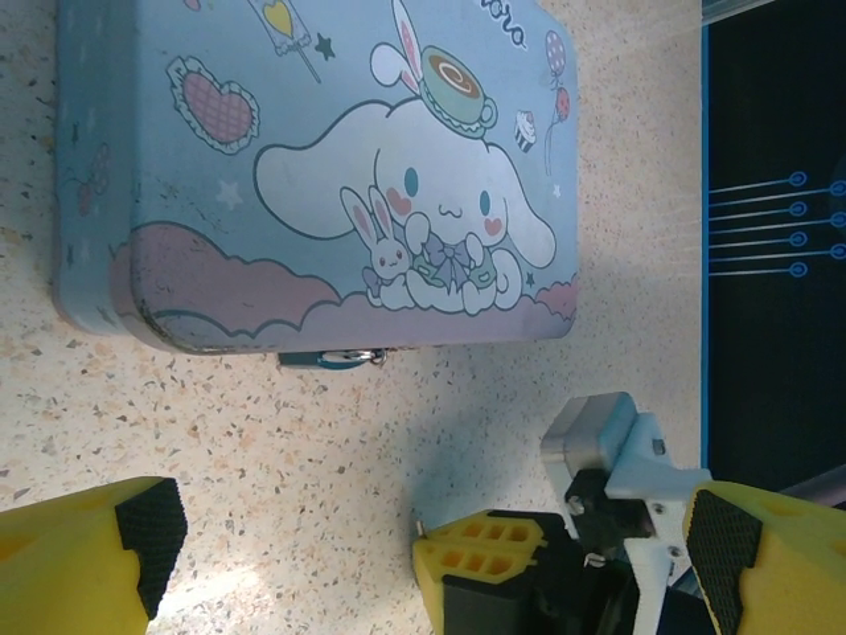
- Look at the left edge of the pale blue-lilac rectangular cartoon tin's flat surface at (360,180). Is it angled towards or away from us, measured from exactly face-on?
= Towards us.
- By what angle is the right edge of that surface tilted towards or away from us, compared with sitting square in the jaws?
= Away from us by 48 degrees.
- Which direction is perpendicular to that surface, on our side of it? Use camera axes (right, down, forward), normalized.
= [0.73, 0.00, -0.68]
